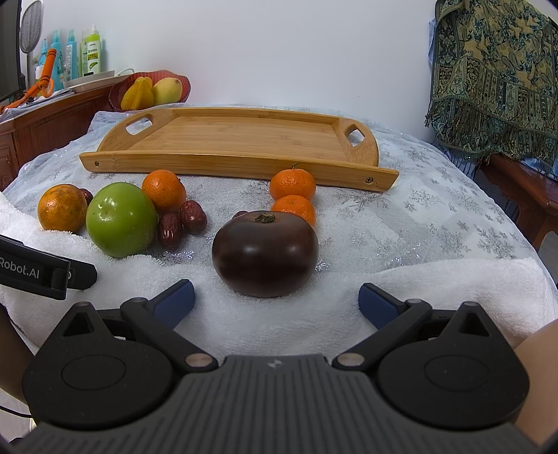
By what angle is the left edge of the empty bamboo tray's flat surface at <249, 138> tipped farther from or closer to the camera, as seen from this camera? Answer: closer by 4 deg
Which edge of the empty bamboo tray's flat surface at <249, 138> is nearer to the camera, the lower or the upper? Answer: lower
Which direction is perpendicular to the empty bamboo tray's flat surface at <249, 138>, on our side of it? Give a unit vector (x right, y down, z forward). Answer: x=0.07, y=-0.80, z=-0.59
